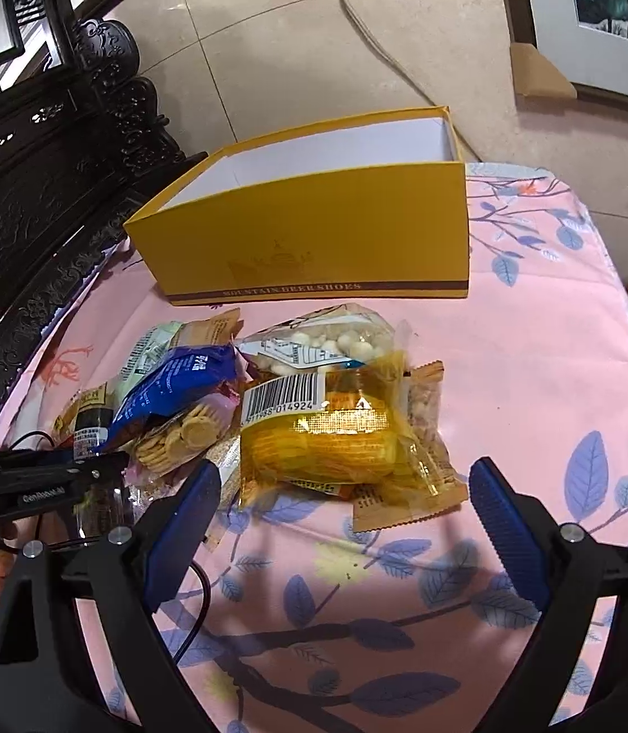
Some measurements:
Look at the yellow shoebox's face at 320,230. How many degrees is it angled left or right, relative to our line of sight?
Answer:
Left by 18 degrees.
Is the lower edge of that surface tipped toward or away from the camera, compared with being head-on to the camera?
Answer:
Away.
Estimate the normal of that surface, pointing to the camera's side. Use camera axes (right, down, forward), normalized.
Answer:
x=-0.26, y=0.81, z=-0.53
